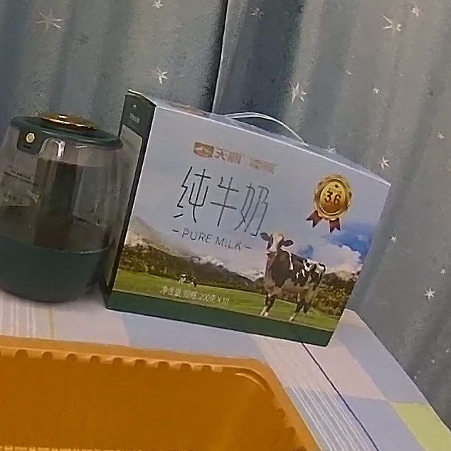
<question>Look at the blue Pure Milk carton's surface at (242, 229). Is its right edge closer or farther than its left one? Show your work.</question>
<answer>Normal (right, down, forward): x=0.35, y=0.31, z=-0.88
Result: farther</answer>
